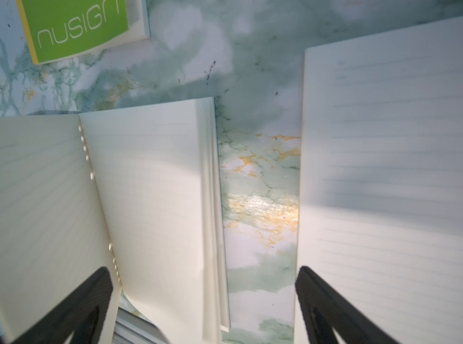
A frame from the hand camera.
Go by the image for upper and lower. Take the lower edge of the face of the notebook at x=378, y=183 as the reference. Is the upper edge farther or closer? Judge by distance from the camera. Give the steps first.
Normal (right, down, forward): [-0.25, 0.29, -0.92]
Result: Closer

